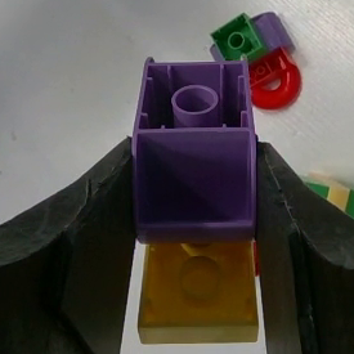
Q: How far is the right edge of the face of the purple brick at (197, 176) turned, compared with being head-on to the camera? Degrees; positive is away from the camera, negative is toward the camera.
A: -2
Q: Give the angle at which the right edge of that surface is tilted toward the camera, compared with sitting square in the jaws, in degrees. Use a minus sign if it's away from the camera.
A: -1
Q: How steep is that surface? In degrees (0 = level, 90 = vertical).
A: 26 degrees.
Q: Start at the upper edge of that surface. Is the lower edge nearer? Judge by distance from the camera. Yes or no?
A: No.
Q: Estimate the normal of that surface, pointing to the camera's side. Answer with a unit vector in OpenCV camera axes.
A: x=-0.07, y=0.28, z=-0.96
